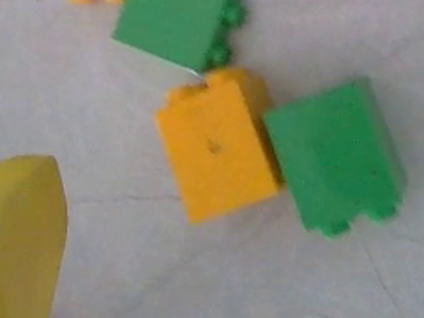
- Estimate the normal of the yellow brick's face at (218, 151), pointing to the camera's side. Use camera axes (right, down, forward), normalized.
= [-0.34, 0.14, -0.93]
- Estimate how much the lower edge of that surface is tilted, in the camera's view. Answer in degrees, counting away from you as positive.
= 8
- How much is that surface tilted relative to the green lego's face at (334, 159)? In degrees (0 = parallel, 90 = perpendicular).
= 1 degree
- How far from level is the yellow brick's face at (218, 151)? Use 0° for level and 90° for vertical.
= 1 degree
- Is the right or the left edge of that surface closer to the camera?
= right
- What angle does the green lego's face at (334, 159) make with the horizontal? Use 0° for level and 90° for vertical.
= 1 degree
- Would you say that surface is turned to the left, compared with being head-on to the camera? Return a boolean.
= true
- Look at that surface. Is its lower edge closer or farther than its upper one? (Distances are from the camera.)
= farther
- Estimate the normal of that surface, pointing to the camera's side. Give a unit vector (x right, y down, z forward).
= [-0.32, 0.14, -0.93]
